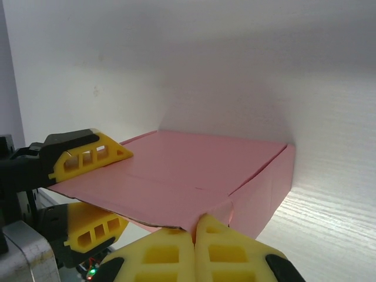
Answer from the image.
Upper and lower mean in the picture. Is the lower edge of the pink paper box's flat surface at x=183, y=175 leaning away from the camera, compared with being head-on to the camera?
no
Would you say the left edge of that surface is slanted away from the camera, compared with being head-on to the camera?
yes
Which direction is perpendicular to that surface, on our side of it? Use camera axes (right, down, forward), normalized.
(-0.07, -0.97, -0.24)
